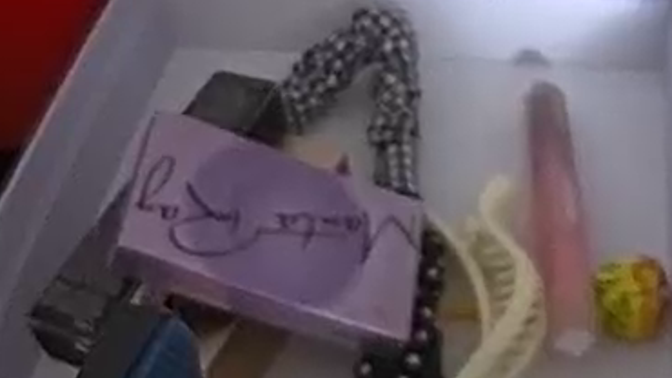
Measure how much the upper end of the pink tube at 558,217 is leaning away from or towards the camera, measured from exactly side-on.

Away by 50°.

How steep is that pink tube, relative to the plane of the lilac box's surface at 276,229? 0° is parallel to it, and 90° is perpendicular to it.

17°.

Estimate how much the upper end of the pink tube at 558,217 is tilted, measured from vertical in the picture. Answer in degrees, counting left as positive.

7

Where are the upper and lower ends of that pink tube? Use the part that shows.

541,80 and 575,354

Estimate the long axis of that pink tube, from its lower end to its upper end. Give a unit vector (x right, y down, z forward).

(0.08, -0.63, 0.77)

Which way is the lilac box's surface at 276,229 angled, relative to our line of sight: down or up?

Up.

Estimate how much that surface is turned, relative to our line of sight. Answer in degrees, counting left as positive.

-20

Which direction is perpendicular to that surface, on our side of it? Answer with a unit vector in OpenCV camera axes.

(0.36, -0.47, -0.81)

